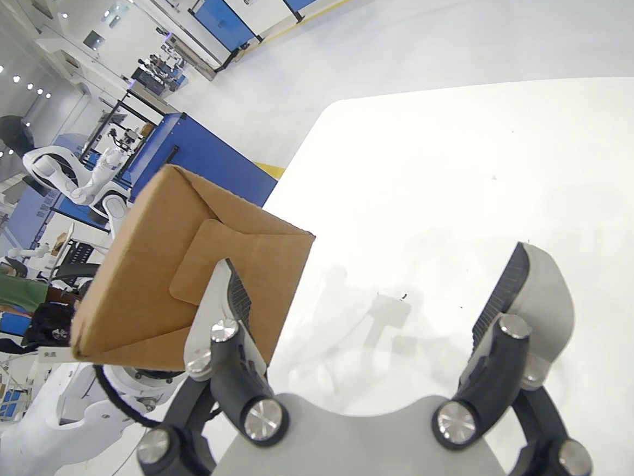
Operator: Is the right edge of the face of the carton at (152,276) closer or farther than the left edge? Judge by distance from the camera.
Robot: Farther
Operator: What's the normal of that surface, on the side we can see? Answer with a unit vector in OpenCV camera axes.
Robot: (0.79, 0.02, -0.62)
